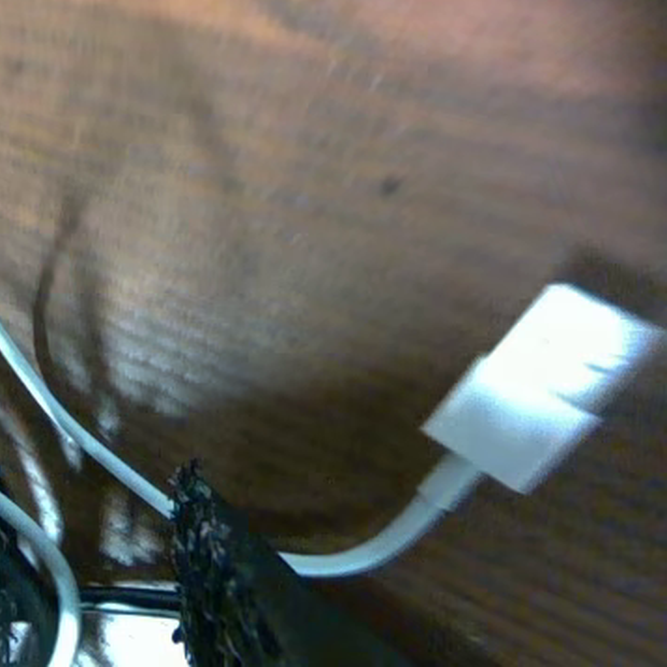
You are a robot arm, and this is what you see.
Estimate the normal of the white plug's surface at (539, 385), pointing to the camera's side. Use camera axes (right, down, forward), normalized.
x=0.00, y=-0.05, z=-1.00
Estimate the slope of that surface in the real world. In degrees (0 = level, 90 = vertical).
0°
